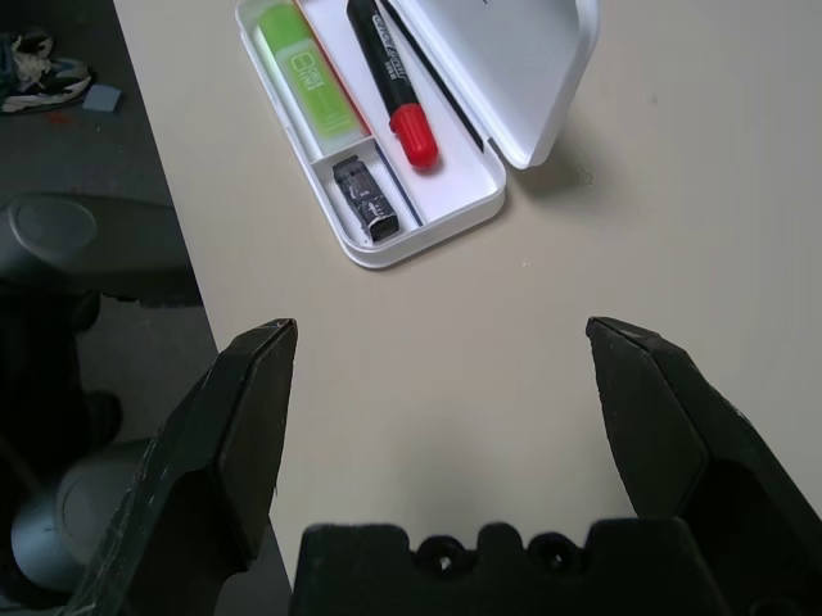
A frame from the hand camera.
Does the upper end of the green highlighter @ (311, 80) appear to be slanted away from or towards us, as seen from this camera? away
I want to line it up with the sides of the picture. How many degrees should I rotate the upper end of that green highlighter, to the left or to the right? turn it 27 degrees right
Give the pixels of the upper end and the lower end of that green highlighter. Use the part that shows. (273, 5) and (344, 147)
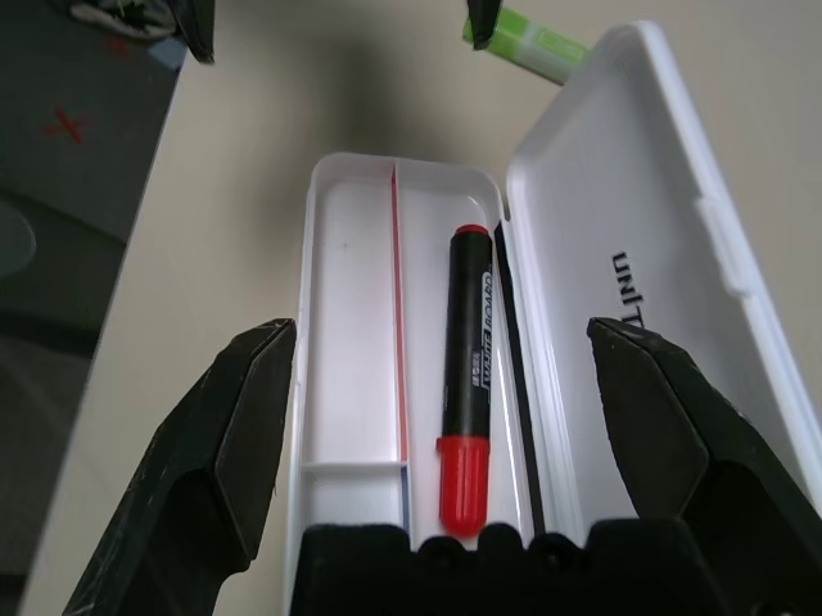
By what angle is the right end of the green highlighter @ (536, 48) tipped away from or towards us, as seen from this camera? 2 degrees away
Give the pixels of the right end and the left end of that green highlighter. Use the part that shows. (580, 70) and (493, 27)
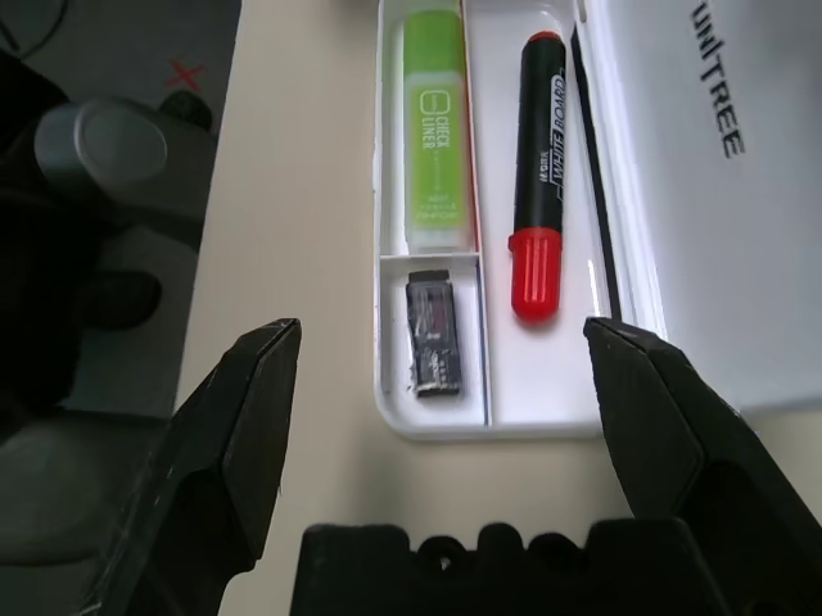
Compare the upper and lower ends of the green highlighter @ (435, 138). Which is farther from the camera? upper
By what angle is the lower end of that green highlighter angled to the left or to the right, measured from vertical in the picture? 2 degrees right
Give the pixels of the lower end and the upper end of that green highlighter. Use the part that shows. (440, 251) and (429, 10)
